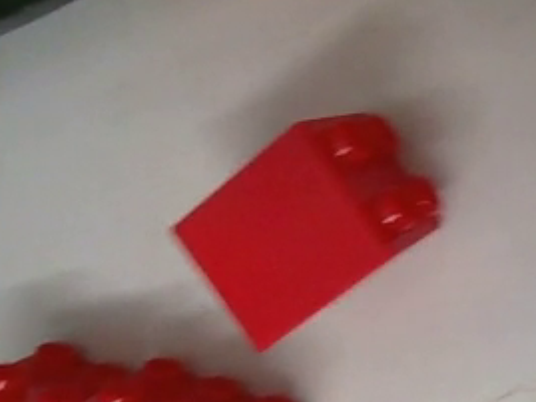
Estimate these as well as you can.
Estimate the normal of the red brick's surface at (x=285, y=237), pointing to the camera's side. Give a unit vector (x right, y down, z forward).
[-0.49, 0.16, -0.85]
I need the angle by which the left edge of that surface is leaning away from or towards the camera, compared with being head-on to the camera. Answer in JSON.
{"direction": "away", "degrees": 29}
